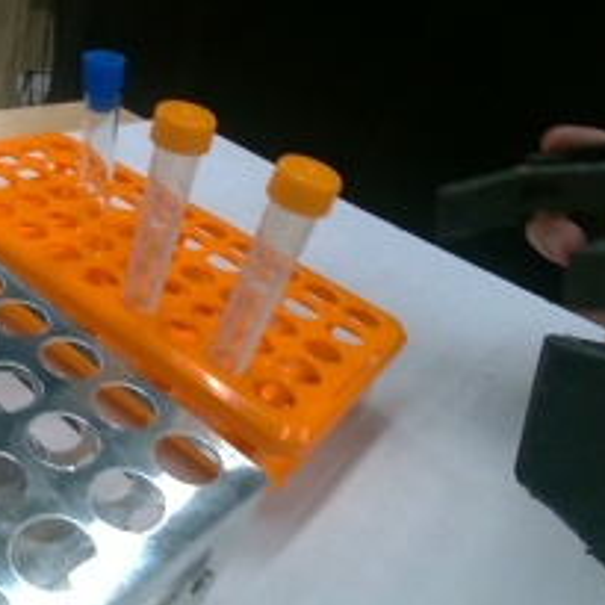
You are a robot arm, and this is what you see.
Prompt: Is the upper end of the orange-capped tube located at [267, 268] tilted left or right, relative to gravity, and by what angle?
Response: 2 deg right.

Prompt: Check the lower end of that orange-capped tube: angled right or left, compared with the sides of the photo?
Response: Left.

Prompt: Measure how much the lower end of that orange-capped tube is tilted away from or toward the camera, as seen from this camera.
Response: 32 deg away.

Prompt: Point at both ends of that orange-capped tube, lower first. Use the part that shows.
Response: [222, 369] and [315, 160]

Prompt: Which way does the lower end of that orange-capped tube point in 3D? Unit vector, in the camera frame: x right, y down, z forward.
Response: (-0.37, 0.75, 0.54)

